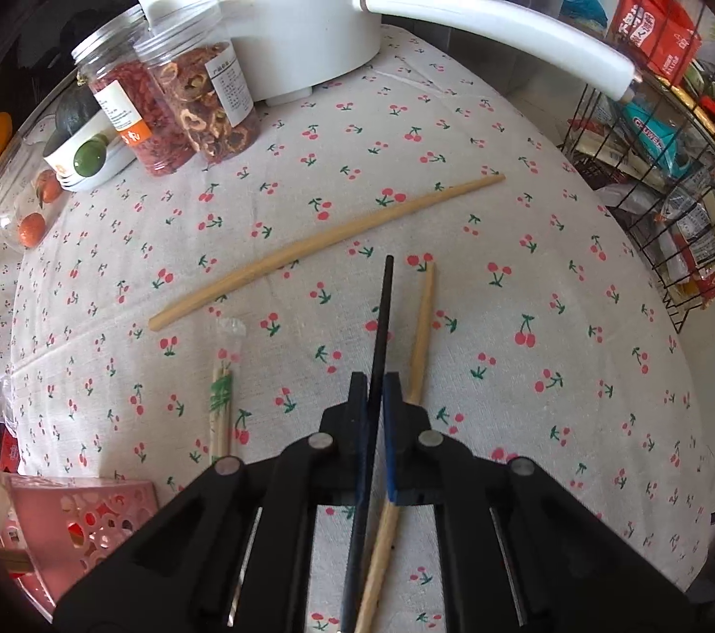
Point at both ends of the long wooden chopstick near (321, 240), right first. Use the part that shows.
(504, 176) and (148, 326)
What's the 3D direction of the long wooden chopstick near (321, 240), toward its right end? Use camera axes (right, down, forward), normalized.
[0.91, -0.41, 0.07]
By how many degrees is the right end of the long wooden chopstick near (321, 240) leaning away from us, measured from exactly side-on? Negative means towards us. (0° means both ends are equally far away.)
5
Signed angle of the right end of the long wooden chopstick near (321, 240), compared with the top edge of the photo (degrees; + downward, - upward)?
-23
